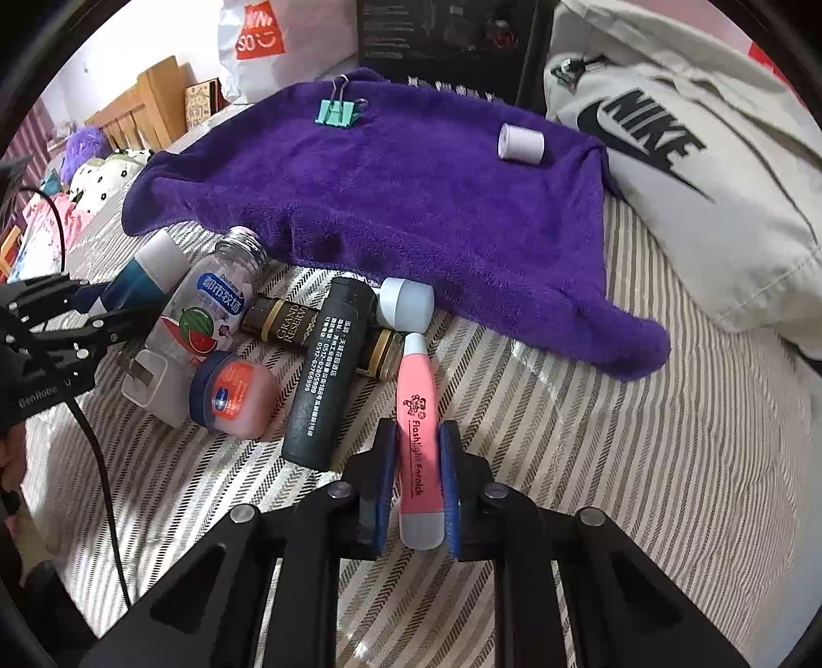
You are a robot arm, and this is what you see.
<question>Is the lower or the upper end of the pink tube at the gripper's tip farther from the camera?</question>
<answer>Upper.</answer>
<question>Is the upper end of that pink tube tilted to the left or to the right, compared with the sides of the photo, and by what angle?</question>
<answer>3° left.</answer>
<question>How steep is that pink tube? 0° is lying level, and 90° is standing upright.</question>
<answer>6°.</answer>
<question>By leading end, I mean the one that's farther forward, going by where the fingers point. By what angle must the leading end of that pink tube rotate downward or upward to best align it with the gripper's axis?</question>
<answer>Turn it 44° down.</answer>
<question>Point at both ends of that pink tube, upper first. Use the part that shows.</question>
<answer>column 412, row 333 and column 423, row 549</answer>
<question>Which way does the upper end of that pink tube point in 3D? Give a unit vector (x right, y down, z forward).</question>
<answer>(-0.03, -0.83, 0.56)</answer>
